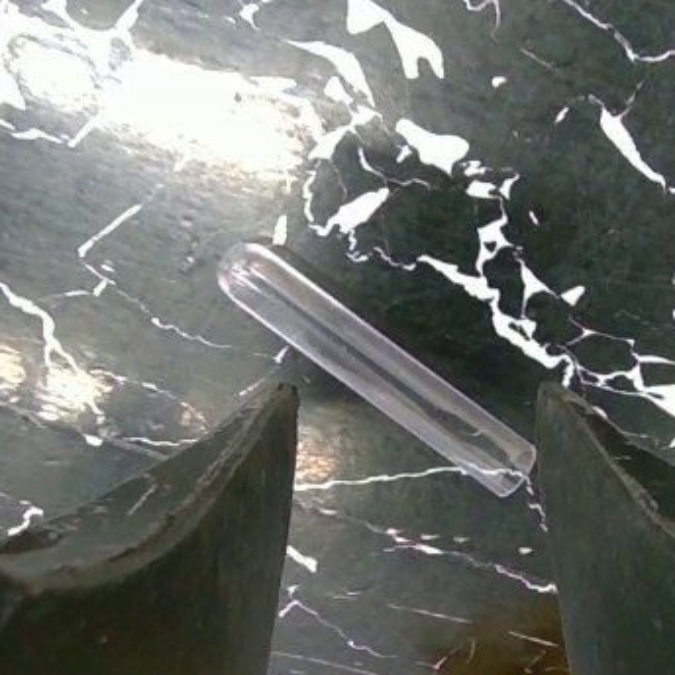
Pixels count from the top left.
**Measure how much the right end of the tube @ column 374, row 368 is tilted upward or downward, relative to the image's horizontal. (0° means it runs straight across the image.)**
37 degrees downward

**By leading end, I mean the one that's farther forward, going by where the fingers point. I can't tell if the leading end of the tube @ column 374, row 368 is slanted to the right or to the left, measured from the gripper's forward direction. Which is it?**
To the left

